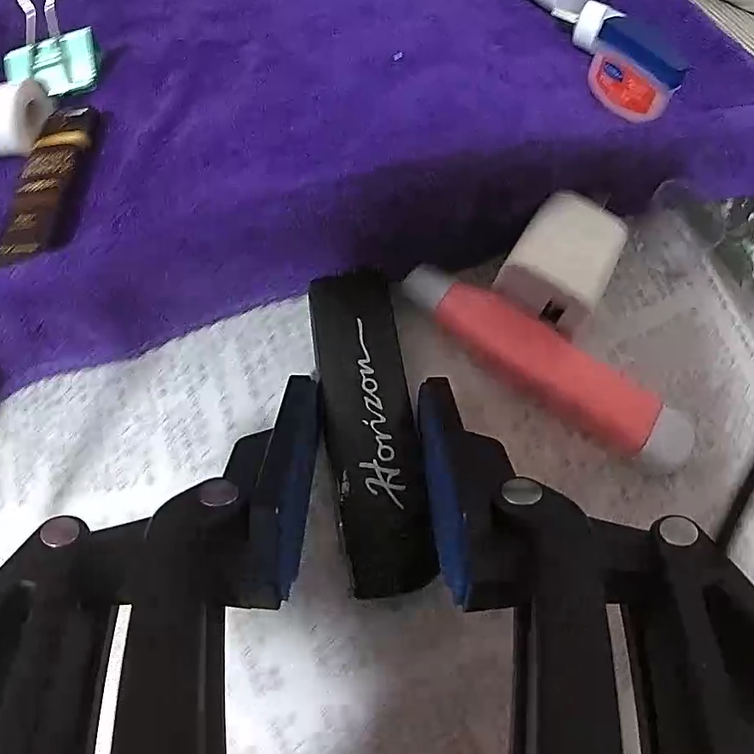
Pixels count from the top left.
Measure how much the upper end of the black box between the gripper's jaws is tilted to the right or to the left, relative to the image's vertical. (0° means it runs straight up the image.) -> 9° to the left.
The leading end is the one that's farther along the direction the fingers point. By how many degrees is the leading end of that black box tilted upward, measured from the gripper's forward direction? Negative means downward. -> 44
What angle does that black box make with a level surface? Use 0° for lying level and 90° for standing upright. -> 0°.
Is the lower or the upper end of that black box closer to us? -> The lower end.
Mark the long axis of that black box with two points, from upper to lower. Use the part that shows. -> (345, 274) and (398, 594)
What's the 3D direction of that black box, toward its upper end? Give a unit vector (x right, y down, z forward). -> x=-0.16, y=-0.94, z=0.30
